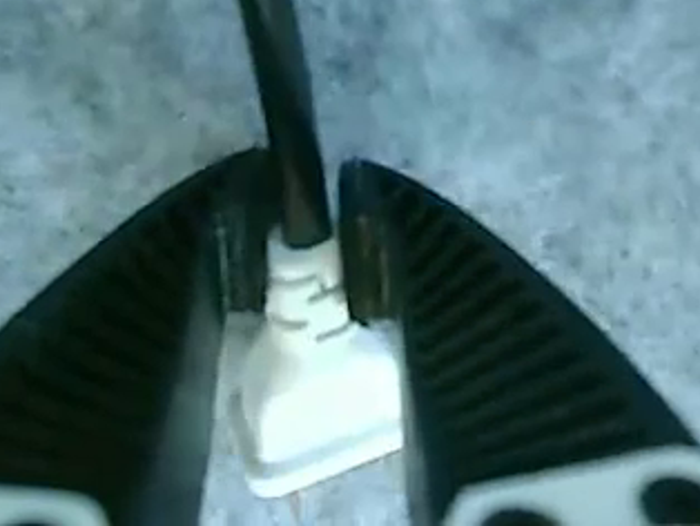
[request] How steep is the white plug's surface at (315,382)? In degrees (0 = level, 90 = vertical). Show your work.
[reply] Normal (right, down, forward): x=0.00, y=0.47, z=-0.88
Up: x=-0.06, y=0.66, z=-0.75
Result: 14°.
